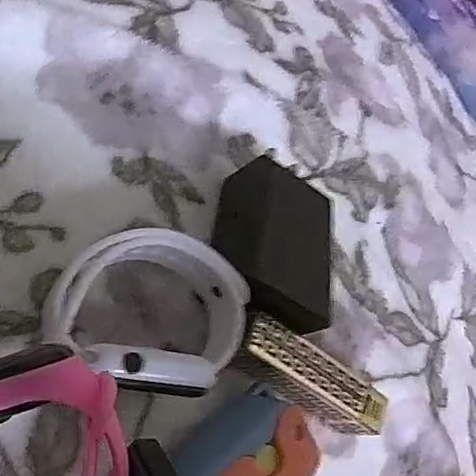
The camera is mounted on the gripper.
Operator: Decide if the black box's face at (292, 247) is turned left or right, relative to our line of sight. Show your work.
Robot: Normal (right, down, forward): (0.63, -0.35, -0.69)
Result: Right
